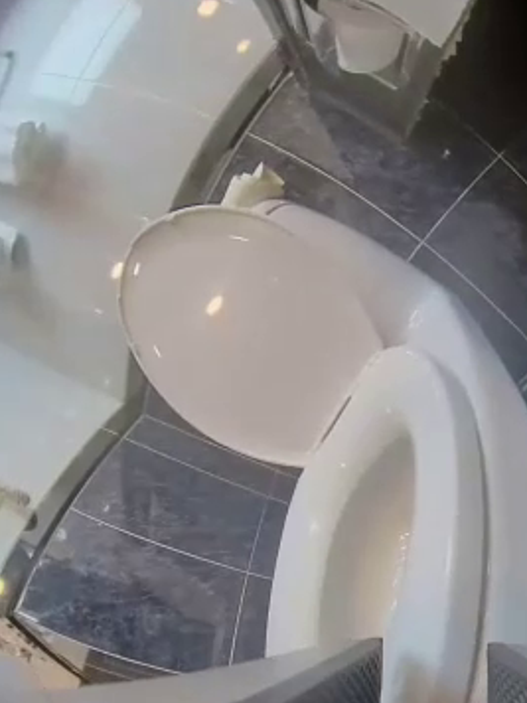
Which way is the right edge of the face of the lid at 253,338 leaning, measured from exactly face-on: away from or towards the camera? towards
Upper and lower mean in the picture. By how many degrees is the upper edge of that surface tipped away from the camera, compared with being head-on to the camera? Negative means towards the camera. -13
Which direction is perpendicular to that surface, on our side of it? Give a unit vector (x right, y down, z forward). (-0.51, 0.22, -0.83)
